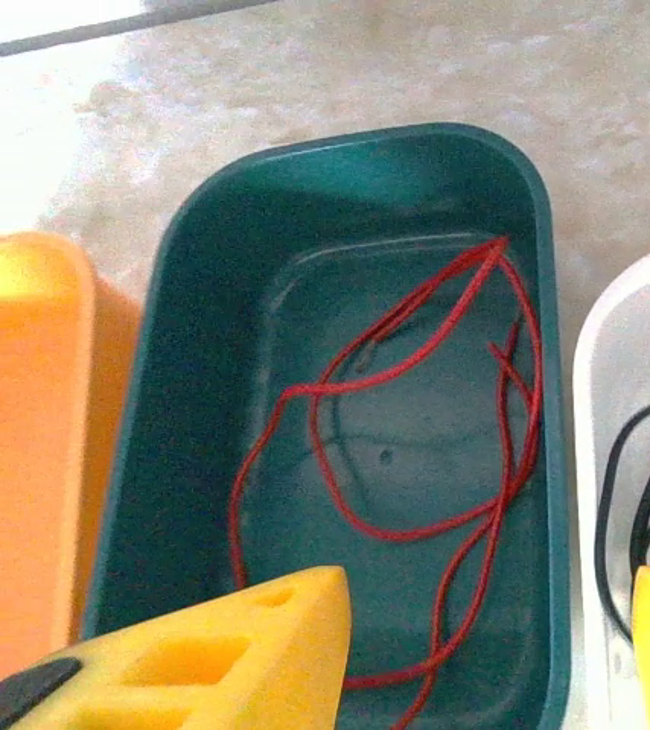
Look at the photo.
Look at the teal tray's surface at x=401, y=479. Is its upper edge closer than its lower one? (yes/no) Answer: No
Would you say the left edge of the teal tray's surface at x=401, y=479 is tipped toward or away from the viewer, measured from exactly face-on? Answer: Away
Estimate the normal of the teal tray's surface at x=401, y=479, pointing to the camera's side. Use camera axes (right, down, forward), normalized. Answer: x=-0.44, y=-0.31, z=-0.84
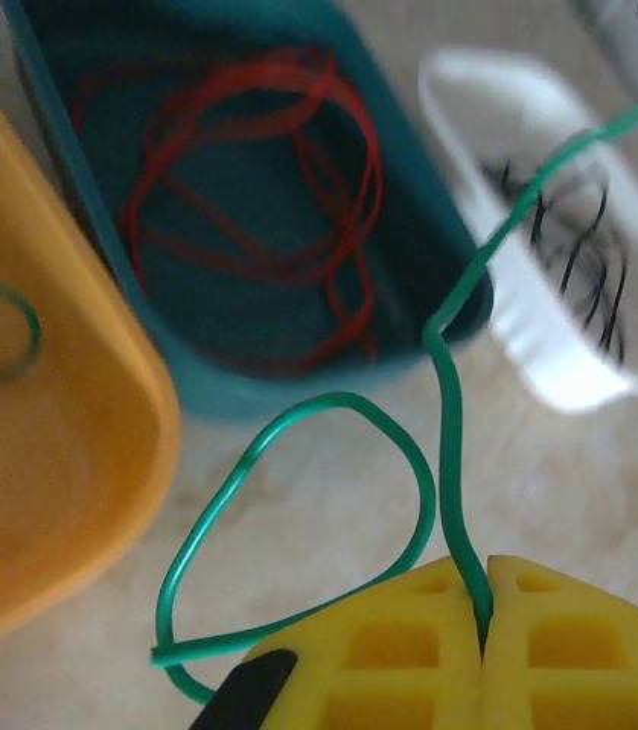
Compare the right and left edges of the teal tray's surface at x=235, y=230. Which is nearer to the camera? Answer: Left
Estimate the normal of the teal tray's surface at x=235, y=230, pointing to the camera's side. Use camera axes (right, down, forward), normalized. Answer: x=0.33, y=-0.44, z=-0.83
